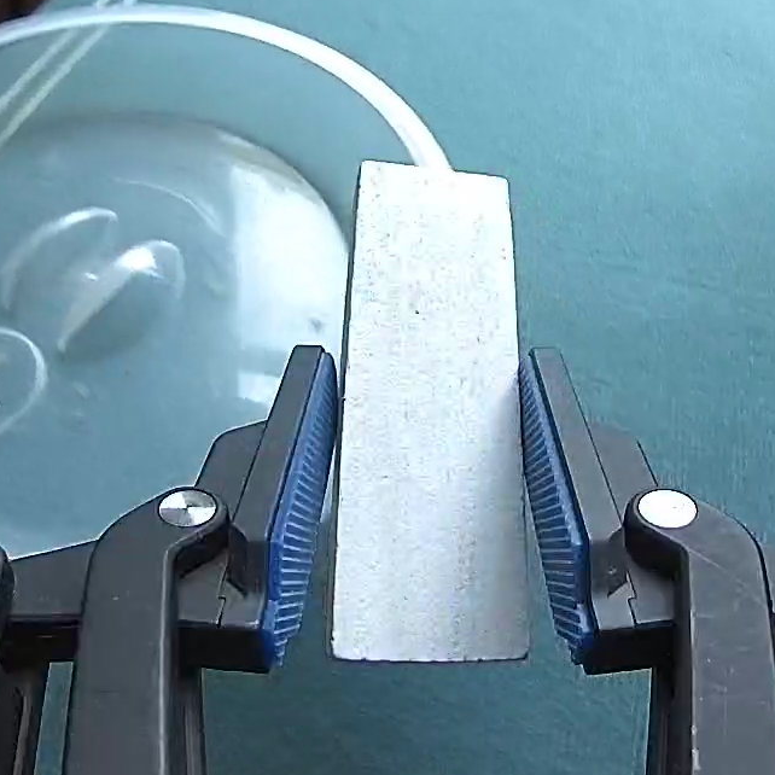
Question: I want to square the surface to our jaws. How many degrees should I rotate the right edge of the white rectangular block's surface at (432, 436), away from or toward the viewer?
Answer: Turn it 6 degrees toward the viewer

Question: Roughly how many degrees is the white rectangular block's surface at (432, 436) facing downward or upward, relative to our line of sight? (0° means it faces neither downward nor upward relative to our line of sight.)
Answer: 17 degrees up

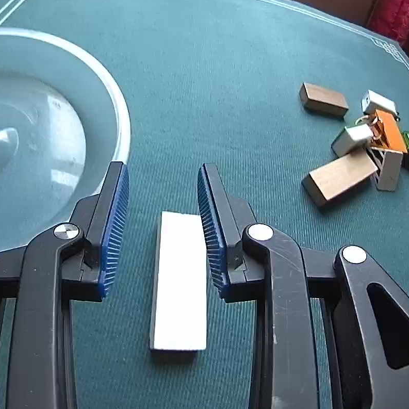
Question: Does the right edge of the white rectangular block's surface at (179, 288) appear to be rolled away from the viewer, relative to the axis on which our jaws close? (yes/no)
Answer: Yes

